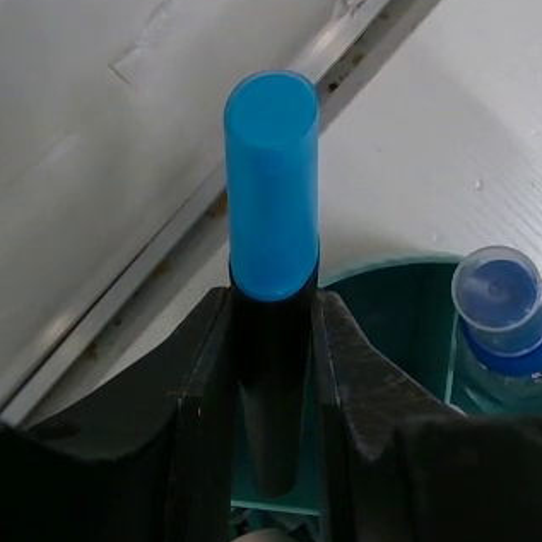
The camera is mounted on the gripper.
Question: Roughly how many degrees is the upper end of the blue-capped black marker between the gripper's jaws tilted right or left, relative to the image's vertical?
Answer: 0 degrees

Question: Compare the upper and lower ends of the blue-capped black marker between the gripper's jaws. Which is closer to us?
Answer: Upper

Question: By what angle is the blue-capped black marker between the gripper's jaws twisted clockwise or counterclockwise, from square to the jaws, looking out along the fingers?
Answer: 2 degrees clockwise

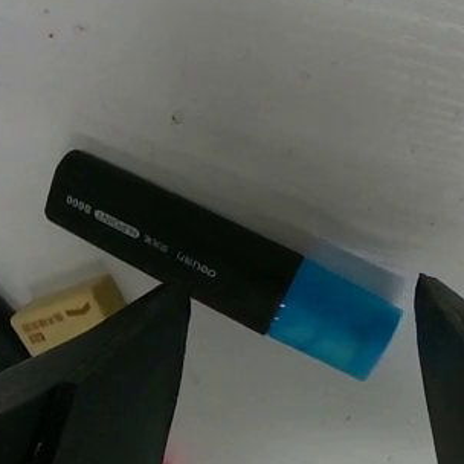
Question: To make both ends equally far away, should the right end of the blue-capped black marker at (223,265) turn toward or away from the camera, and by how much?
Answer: Turn it 7 degrees away from the camera

